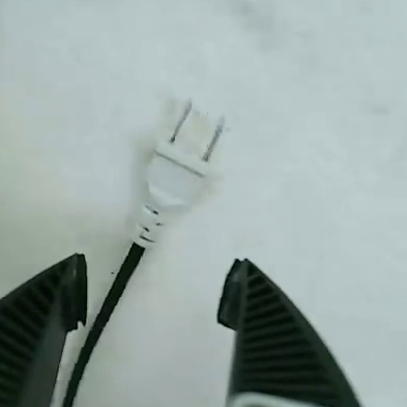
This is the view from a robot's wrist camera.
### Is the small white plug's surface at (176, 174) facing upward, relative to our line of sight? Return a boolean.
False

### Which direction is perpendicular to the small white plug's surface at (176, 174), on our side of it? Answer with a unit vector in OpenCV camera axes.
[0.02, 0.21, -0.98]

